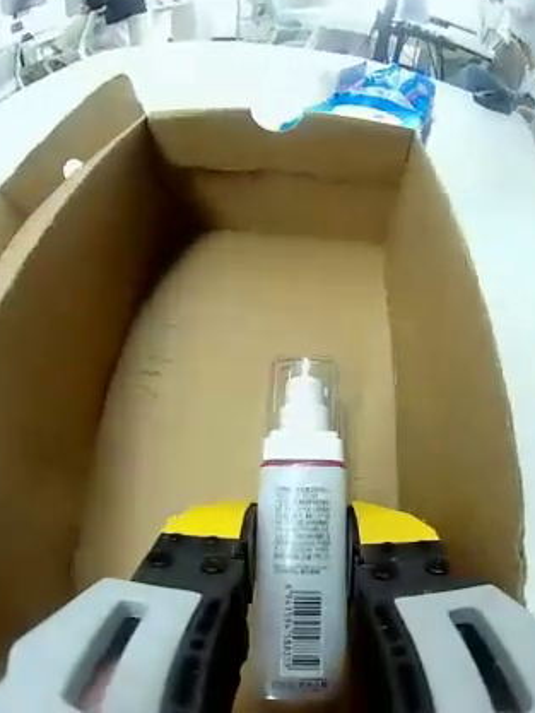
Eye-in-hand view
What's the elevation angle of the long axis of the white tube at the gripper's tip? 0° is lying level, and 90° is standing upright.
11 deg
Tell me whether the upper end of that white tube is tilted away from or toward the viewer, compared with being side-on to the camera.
away from the viewer
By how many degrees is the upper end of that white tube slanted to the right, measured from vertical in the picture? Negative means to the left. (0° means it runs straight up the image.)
0
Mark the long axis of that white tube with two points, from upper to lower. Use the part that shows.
(303, 359) and (305, 700)
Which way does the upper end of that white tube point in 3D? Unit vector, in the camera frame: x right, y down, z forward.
[0.06, -0.75, 0.65]
